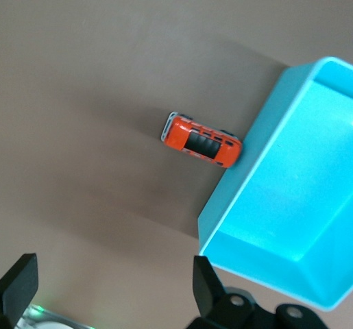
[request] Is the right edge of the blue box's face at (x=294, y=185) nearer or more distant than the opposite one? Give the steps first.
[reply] Normal (right, down, forward): x=0.09, y=0.34, z=-0.94
Result: more distant
